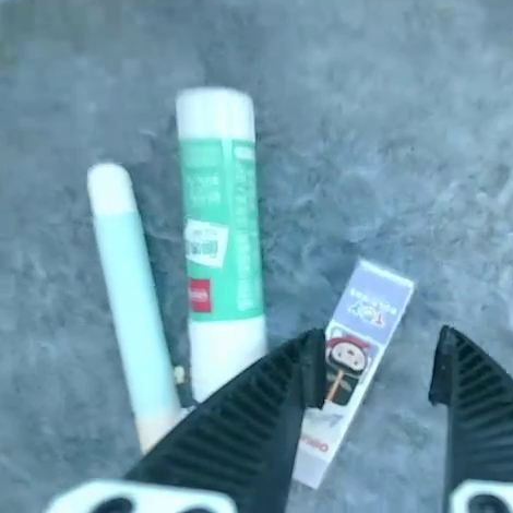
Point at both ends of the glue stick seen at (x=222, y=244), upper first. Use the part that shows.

(x=213, y=87) and (x=231, y=397)

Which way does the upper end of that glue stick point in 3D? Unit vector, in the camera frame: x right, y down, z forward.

[-0.05, -1.00, -0.02]

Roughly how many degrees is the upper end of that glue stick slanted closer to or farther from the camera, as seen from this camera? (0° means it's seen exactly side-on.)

0 deg

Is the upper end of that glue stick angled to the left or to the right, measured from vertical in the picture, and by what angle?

to the left by 3 deg

